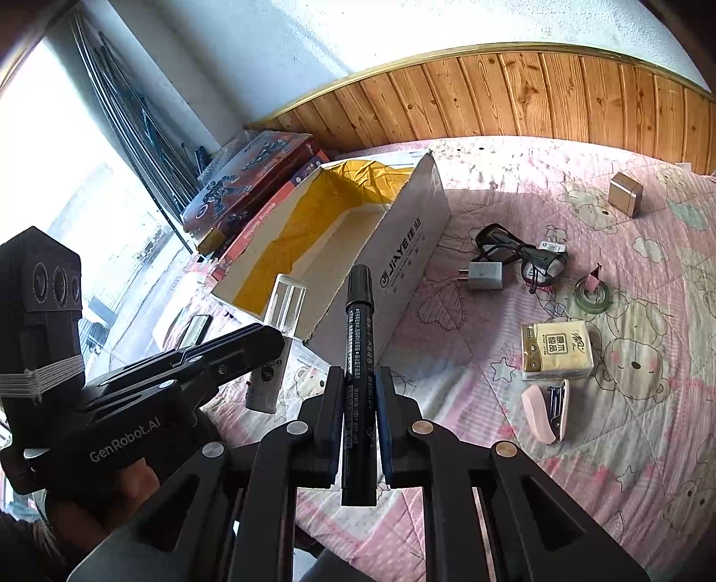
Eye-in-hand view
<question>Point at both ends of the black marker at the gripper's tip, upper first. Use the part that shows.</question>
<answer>column 359, row 264 and column 358, row 506</answer>
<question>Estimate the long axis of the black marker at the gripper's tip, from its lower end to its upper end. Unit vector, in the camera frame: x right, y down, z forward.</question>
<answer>[0.01, -0.70, 0.72]</answer>
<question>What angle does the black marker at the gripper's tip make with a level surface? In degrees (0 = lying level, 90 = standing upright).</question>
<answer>5°</answer>
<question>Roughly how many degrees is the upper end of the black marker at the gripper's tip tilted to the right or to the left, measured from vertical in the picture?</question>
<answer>0°</answer>
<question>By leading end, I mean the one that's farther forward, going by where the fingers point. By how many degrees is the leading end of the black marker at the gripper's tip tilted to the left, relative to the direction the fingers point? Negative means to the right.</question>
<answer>0</answer>
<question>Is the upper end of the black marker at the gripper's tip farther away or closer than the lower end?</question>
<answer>farther away</answer>
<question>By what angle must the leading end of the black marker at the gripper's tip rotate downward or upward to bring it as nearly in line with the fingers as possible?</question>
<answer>turn it 32° down</answer>
